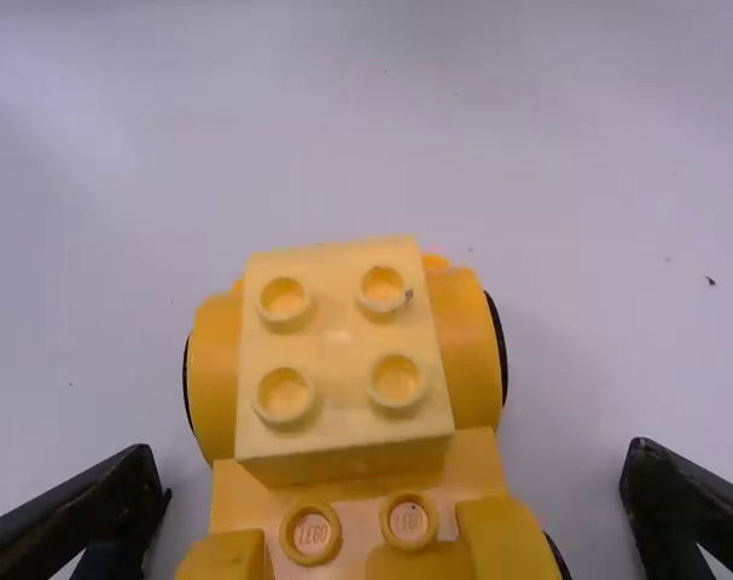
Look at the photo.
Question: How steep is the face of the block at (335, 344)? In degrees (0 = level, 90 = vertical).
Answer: 2°

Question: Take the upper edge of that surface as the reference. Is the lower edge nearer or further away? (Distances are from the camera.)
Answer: Nearer

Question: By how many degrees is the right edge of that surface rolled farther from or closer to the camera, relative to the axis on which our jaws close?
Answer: 0°

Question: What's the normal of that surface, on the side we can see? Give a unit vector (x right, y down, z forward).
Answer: (-0.06, -0.51, -0.86)

